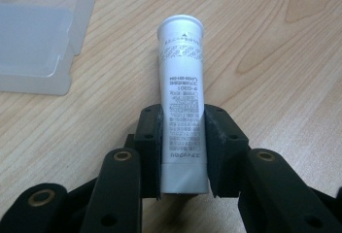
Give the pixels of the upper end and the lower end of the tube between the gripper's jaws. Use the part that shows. (181, 15) and (184, 193)
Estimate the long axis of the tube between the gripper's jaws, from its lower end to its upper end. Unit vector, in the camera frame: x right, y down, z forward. [0.00, -0.97, 0.23]
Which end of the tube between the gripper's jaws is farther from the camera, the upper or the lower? upper
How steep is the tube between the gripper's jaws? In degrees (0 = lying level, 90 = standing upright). 9°
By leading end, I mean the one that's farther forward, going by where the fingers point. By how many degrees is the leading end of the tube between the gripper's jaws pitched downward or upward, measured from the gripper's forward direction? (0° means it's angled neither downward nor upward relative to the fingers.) 59° up
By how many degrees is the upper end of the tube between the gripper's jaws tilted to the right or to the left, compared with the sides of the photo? 1° left
